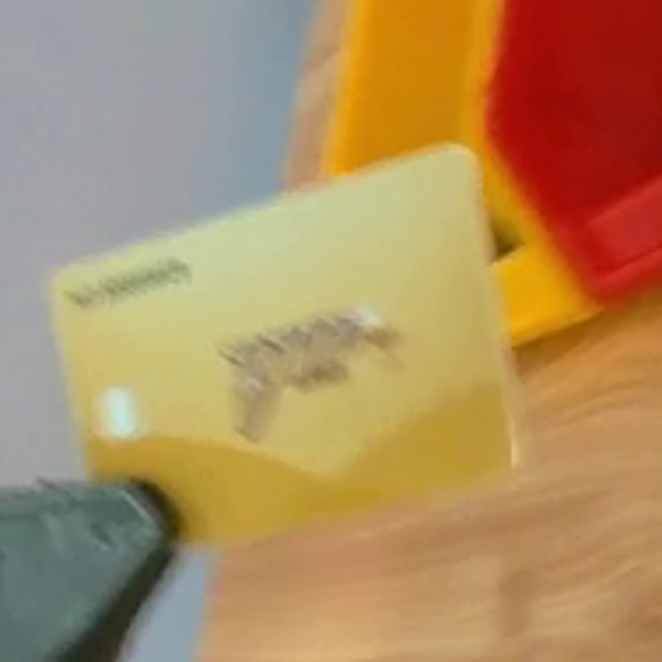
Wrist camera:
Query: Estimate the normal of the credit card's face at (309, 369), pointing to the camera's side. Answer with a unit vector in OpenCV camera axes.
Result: x=-0.41, y=-0.03, z=-0.91
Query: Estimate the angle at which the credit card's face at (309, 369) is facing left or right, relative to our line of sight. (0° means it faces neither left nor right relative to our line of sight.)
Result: 25° left
